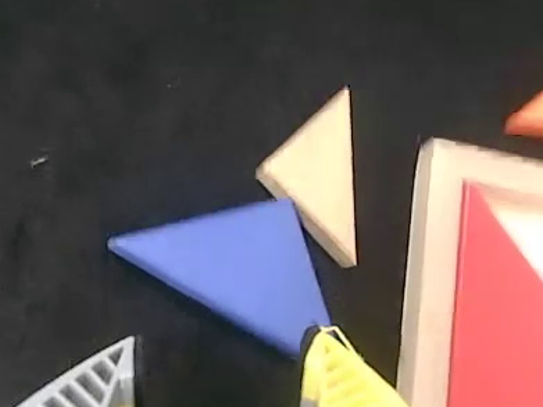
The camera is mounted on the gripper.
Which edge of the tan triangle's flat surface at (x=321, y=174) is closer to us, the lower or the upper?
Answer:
The lower edge.
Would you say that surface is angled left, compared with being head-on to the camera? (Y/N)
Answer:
N
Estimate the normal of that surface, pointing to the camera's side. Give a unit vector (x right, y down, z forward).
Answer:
(0.32, -0.28, -0.90)
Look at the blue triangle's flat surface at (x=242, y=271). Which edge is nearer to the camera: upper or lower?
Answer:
The lower edge.
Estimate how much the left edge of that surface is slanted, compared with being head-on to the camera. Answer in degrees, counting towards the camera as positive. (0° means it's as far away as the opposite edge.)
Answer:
17
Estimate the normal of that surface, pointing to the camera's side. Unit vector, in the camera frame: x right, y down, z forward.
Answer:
(0.32, -0.25, -0.91)
